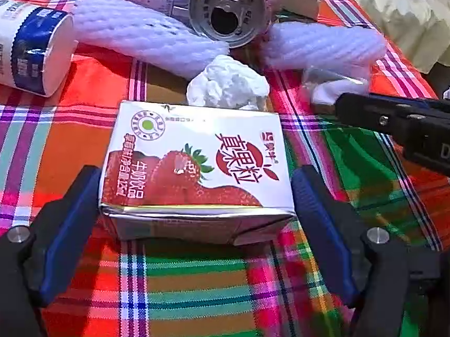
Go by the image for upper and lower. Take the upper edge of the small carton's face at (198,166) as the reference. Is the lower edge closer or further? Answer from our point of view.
Closer
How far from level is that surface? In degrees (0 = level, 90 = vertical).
8 deg
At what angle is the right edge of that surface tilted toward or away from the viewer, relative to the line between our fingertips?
3 deg away
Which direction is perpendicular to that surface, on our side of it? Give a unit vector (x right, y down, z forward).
x=0.13, y=-0.46, z=-0.88
